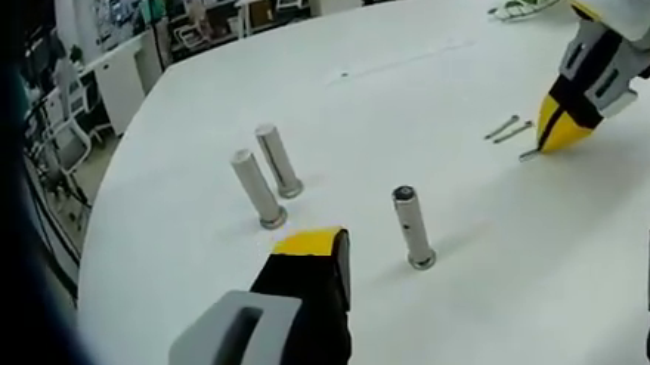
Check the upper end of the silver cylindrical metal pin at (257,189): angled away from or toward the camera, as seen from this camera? toward the camera
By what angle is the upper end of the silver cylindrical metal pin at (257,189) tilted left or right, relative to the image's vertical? 28 degrees left
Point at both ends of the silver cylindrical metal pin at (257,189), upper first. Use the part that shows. (238,150) and (278,226)
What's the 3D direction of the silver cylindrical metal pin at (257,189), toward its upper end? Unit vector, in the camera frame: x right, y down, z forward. [-0.30, -0.75, -0.58]
